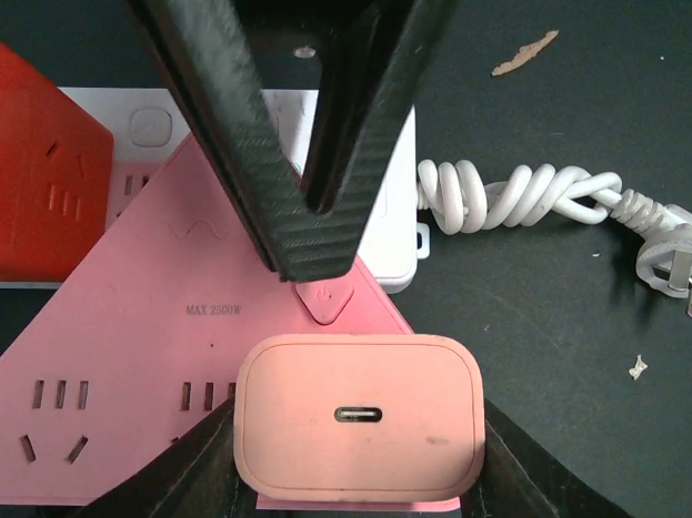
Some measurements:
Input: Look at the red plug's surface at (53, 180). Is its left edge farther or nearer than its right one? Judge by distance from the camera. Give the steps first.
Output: Normal (right, down, forward): [1.00, 0.01, -0.05]
Result: Nearer
